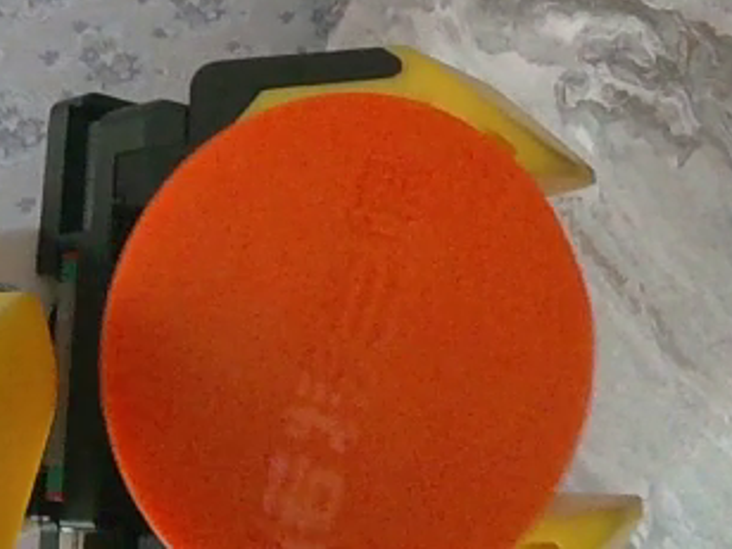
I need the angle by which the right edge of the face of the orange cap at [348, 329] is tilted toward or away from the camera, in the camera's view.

1 deg away from the camera.

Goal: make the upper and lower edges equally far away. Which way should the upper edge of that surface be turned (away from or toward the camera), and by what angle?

Turn it 4 deg away from the camera.

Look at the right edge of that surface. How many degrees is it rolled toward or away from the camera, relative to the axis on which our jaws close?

5 deg away from the camera.

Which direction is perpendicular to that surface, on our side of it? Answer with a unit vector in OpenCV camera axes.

x=0.03, y=0.02, z=-1.00

